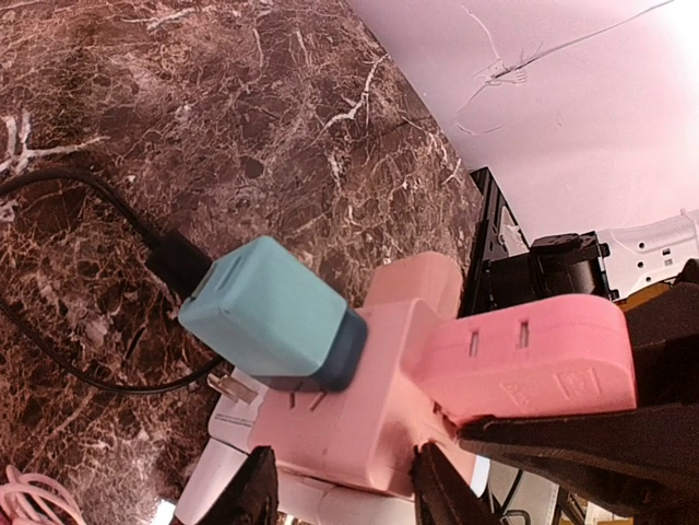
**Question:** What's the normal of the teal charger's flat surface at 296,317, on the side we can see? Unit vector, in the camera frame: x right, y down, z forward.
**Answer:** x=0.65, y=-0.25, z=-0.72

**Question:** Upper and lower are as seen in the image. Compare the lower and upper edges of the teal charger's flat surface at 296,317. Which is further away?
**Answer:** upper

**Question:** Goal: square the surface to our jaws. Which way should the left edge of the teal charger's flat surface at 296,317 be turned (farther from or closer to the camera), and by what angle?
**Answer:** turn it farther from the camera by 41°

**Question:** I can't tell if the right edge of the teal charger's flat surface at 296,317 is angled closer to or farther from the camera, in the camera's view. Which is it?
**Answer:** farther

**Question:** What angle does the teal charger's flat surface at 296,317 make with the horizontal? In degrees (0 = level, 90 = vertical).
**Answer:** 5°

